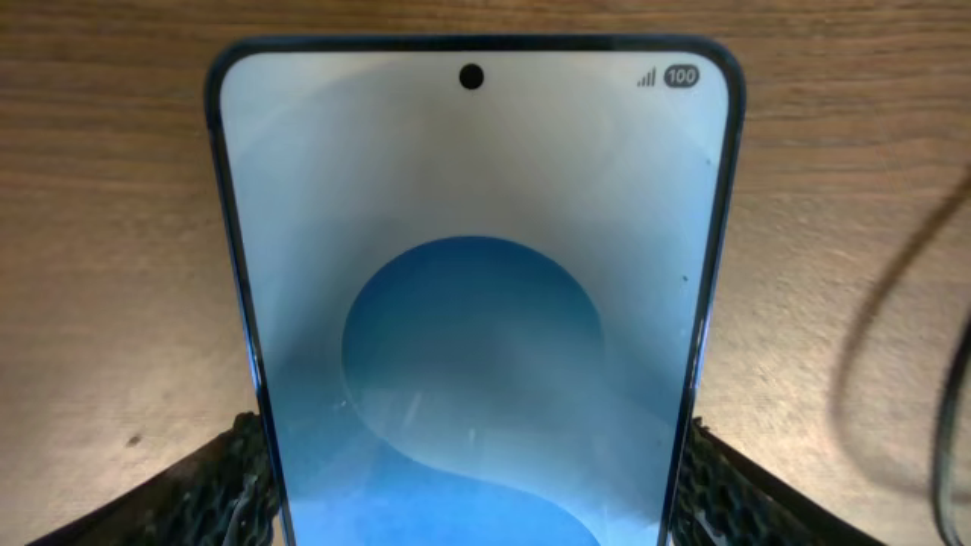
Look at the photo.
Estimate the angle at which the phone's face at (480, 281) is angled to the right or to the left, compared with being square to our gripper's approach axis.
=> 1 deg left
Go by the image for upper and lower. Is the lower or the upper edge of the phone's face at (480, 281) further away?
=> lower
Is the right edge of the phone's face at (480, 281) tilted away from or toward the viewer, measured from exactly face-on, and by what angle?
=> 2 deg toward
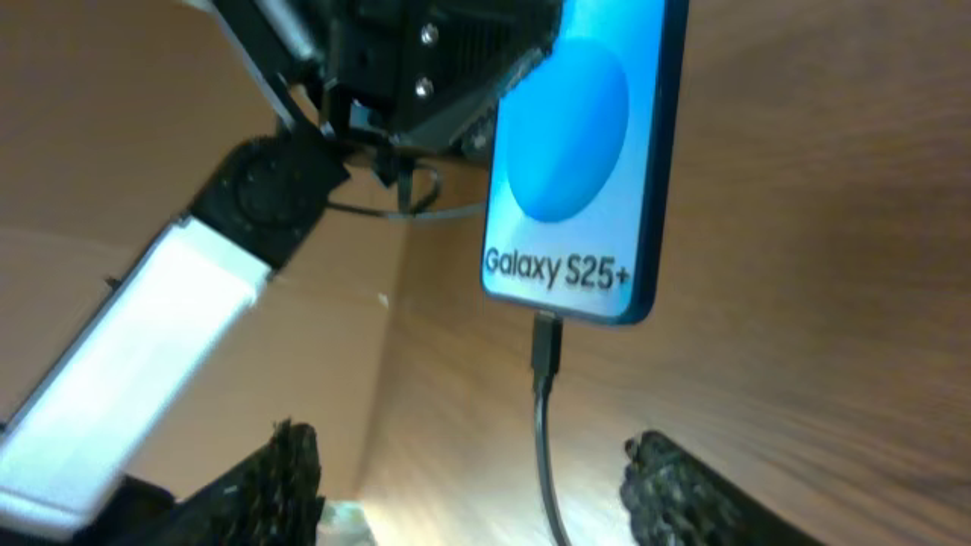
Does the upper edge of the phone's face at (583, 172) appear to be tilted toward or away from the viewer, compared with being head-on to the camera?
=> away
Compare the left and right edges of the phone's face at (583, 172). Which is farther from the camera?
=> left
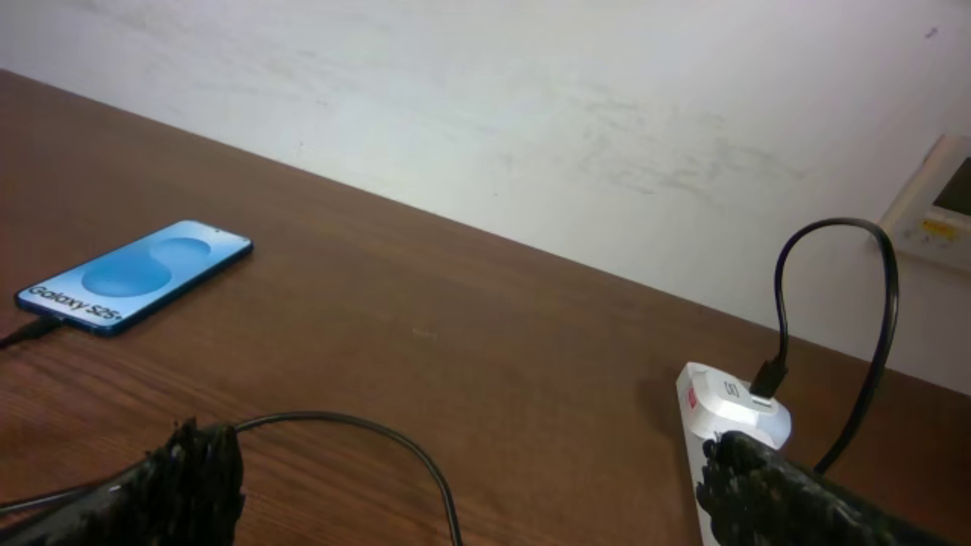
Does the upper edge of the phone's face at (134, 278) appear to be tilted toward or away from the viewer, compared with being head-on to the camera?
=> away
